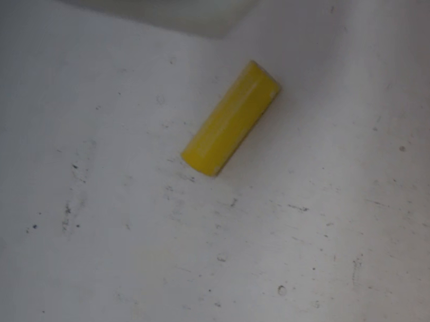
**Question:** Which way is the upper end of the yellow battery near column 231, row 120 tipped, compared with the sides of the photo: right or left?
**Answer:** right

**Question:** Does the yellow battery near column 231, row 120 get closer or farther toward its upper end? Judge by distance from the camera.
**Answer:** closer

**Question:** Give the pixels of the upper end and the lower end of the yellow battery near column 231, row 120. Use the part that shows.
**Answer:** column 267, row 72 and column 195, row 169

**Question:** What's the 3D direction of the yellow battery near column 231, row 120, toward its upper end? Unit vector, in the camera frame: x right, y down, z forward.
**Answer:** [0.57, -0.79, -0.22]

